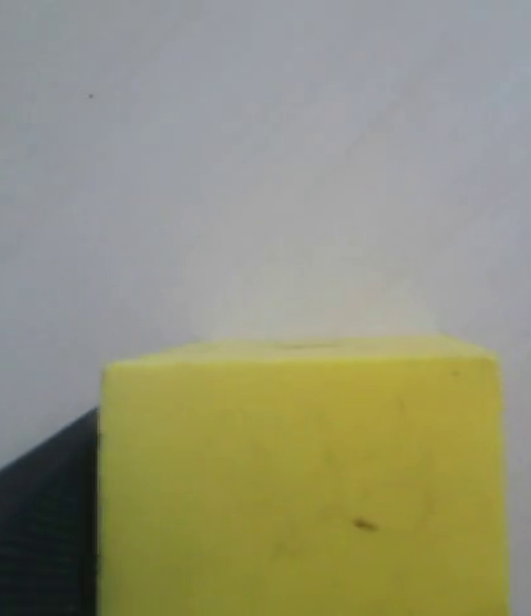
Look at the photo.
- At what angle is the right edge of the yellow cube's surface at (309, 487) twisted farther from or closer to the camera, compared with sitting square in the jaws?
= farther by 3°
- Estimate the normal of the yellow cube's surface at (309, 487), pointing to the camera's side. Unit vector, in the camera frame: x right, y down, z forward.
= (-0.10, -0.01, -1.00)
